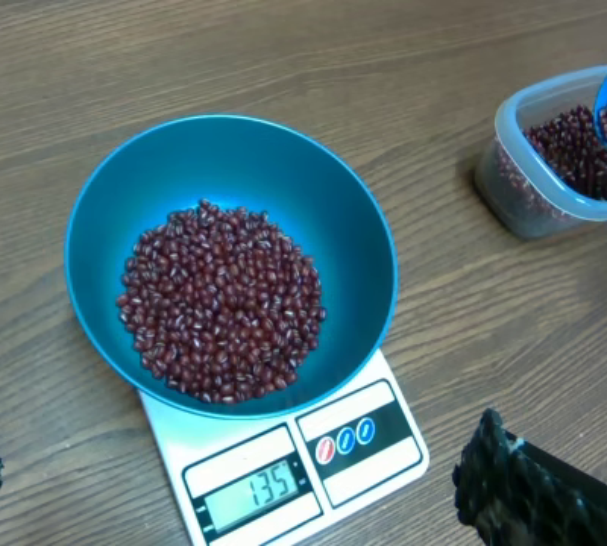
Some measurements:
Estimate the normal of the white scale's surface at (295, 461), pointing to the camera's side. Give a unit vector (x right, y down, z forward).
(0.31, -0.31, -0.90)
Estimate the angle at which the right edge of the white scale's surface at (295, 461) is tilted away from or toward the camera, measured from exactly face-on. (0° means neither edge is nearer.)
17° away from the camera
